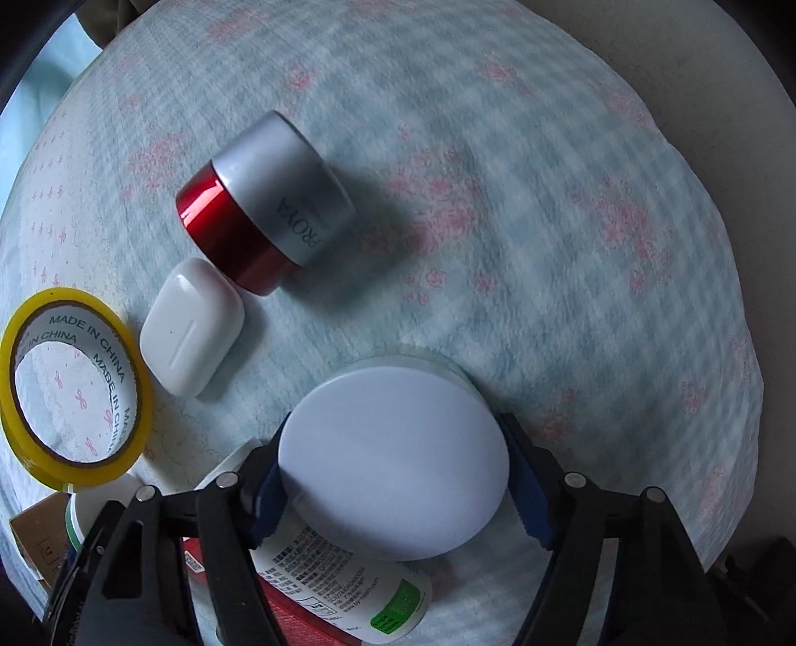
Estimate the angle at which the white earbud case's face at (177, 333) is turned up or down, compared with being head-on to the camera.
6° down.
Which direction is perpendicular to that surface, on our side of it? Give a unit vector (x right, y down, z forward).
(-0.01, 0.04, -1.00)
